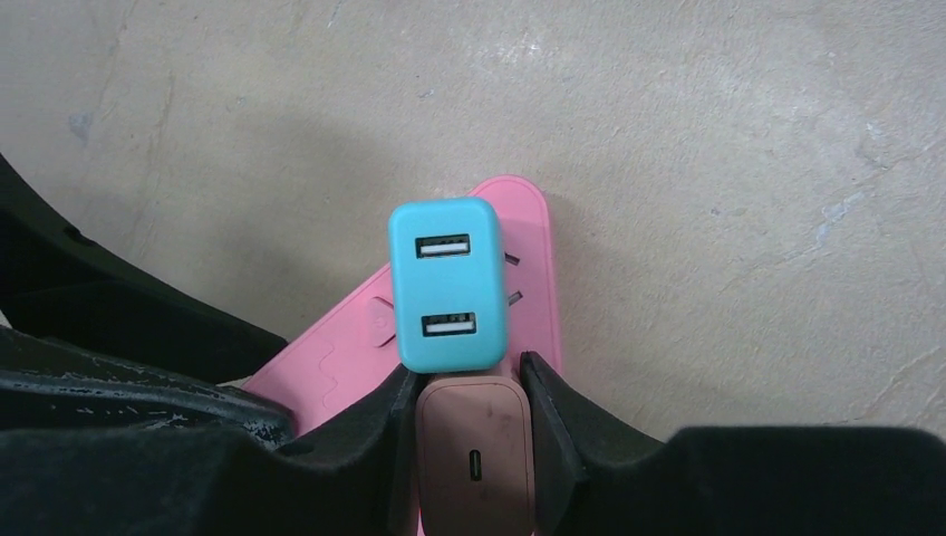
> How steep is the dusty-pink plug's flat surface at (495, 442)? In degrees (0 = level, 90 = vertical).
17°
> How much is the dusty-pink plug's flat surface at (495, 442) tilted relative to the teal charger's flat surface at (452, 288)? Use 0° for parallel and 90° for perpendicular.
6°
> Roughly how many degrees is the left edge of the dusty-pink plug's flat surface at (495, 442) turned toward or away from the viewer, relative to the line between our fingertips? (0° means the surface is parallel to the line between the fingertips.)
toward by 1°
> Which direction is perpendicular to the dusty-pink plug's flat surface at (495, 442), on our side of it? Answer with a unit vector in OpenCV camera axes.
x=0.00, y=-0.04, z=-1.00
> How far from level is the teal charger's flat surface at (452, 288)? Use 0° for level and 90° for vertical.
11°
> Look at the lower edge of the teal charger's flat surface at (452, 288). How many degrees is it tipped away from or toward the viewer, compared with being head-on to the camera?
away by 4°
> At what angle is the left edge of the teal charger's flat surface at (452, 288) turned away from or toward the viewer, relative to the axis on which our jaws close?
away by 4°
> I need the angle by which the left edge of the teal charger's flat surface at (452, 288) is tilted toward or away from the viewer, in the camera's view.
away by 8°
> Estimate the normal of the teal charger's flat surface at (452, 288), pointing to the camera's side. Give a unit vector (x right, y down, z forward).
x=-0.09, y=0.02, z=-1.00
